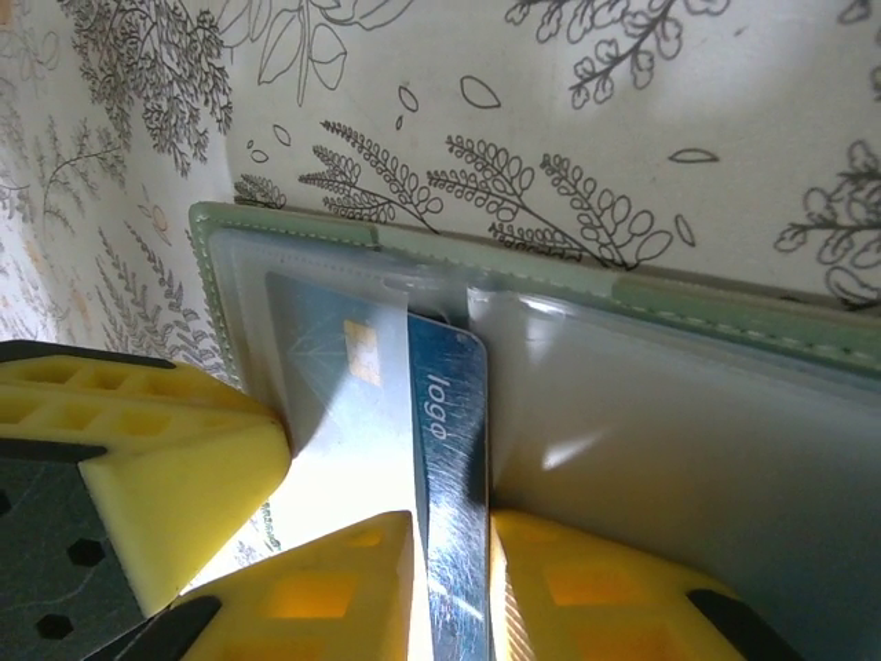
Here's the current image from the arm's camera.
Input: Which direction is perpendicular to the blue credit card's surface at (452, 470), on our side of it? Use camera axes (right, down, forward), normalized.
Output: (-0.58, 0.33, -0.74)
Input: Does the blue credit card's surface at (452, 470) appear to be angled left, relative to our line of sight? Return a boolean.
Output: True
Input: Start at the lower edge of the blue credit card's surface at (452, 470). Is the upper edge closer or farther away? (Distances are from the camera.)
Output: Closer.
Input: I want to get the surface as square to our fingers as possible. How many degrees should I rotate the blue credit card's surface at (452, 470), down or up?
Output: Turn it 2° down.
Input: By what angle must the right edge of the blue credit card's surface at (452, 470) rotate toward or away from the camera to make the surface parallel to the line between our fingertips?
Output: Turn it 36° away from the camera.
